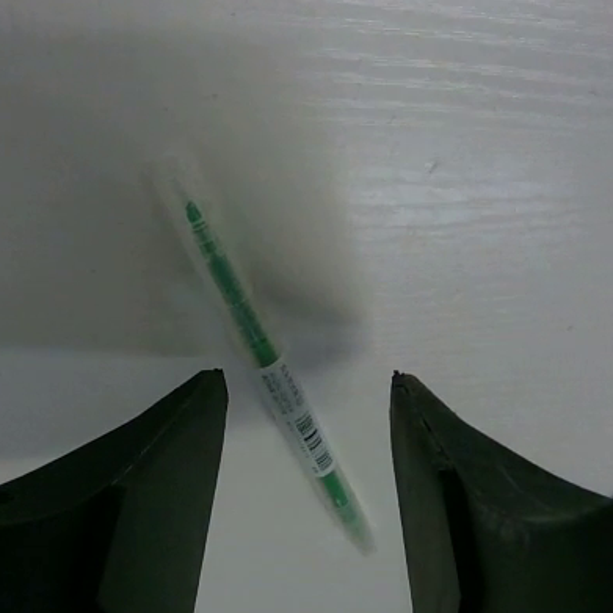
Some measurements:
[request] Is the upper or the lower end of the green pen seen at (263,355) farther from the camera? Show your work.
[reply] Ends: upper (162,159); lower (366,552)
Axis, lower to upper (right, down, forward): [-0.31, -0.73, -0.60]
Result: Lower.
